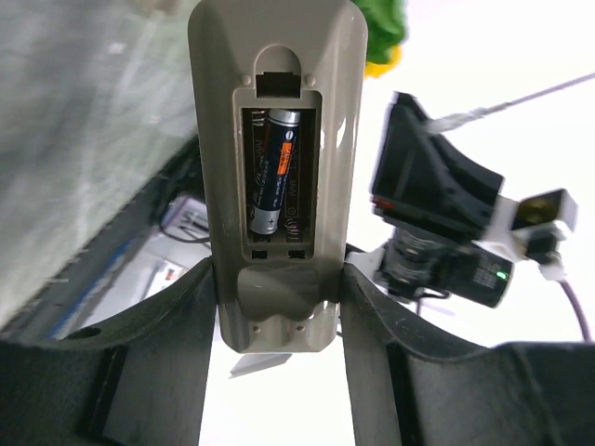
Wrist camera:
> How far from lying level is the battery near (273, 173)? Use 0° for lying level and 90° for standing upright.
15°
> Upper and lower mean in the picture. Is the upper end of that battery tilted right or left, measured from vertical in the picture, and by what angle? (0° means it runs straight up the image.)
12° right
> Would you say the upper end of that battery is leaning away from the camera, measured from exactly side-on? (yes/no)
no
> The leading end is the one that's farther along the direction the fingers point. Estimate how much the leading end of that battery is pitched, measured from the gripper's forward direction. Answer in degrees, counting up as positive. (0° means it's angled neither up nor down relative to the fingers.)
67
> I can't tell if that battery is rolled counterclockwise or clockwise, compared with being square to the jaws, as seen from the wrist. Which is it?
clockwise
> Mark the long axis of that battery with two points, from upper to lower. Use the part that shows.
(286, 109) and (260, 234)
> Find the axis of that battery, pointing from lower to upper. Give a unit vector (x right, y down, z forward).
(0.22, -0.87, -0.45)
